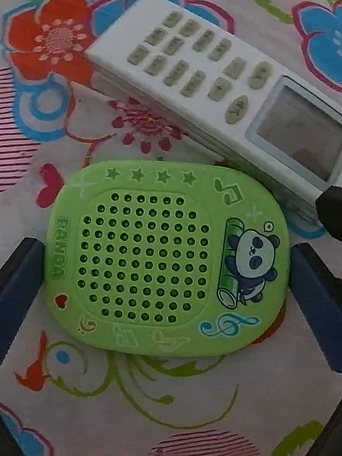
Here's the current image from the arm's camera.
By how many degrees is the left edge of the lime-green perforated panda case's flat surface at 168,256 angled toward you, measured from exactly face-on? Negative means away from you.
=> 0
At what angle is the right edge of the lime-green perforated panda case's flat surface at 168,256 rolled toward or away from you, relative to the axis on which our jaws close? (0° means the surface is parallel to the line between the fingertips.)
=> toward me by 2 degrees
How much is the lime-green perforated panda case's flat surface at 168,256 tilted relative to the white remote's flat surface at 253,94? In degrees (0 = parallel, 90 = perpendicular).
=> 3 degrees
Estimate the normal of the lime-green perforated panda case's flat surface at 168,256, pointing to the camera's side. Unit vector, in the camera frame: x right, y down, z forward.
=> (0.00, -0.09, -1.00)
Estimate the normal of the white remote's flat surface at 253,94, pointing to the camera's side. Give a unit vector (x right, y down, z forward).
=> (0.03, -0.04, -1.00)
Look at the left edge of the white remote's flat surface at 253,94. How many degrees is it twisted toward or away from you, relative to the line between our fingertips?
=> 0 degrees
